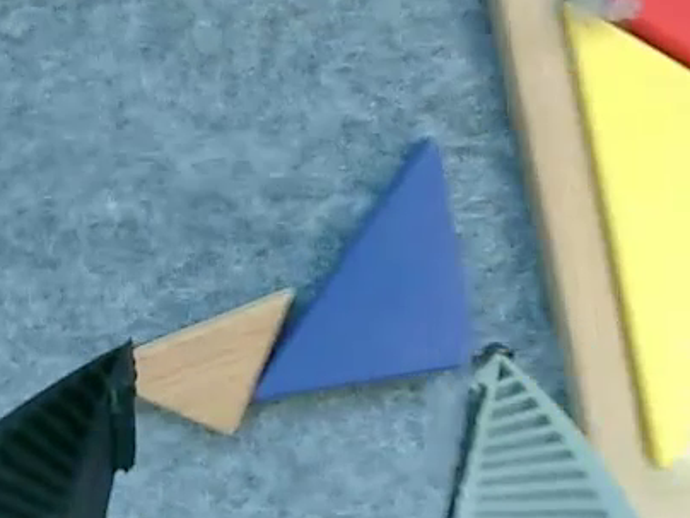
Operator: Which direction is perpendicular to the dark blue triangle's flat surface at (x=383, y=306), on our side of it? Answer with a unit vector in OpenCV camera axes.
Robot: (0.08, 0.18, -0.98)
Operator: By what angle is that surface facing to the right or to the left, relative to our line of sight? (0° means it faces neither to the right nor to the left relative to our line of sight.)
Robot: 7° right.
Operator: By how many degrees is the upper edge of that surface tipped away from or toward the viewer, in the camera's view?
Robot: 14° toward.
